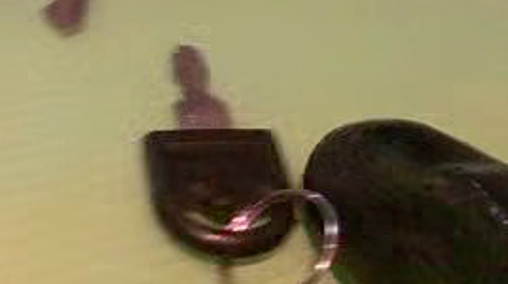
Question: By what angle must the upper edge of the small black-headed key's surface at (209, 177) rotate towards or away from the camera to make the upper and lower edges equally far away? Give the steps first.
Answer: Normal (right, down, forward): (0.16, -0.66, -0.73)
Result: turn it 39° towards the camera

